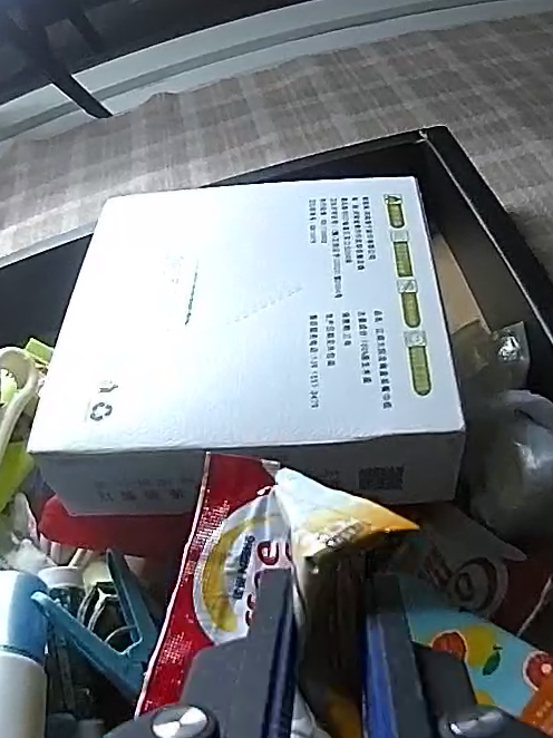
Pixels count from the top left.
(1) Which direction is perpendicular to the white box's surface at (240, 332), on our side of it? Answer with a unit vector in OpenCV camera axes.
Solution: x=-0.12, y=-0.66, z=-0.74
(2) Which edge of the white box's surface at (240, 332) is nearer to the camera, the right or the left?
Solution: Right
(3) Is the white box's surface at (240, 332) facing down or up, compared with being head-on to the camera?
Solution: Up
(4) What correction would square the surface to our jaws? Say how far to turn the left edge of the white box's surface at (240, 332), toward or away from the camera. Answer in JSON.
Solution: {"turn": "toward", "degrees": 4}
